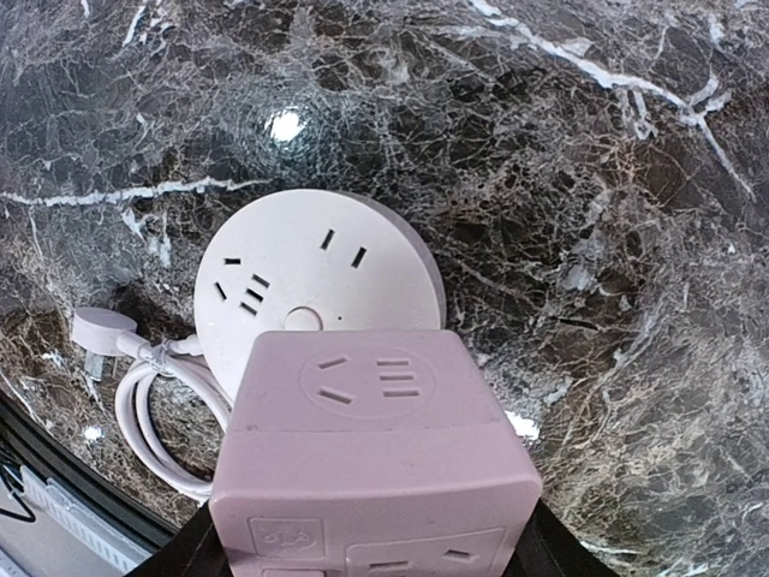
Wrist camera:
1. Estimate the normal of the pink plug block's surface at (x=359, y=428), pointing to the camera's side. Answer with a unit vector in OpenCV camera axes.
x=0.06, y=-0.91, z=-0.40
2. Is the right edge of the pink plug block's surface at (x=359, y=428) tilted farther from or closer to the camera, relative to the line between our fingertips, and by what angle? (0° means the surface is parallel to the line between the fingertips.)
3° farther from the camera
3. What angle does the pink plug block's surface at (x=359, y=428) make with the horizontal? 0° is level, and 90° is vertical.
78°
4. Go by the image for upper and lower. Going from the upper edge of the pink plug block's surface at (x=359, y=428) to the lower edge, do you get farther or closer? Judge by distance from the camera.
closer
